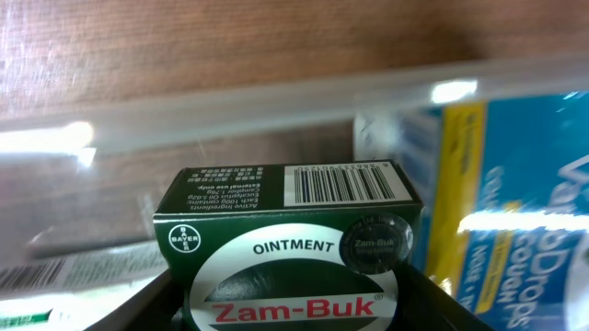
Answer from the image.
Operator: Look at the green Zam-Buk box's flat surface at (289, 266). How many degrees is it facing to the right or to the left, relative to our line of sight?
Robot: to the right by 1 degree
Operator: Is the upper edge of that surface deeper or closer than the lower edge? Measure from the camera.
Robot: closer
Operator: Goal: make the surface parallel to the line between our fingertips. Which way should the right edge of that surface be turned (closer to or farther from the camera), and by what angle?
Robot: turn it closer to the camera by 2 degrees
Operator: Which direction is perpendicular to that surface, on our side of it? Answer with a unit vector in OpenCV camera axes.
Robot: (0.03, 0.34, -0.94)
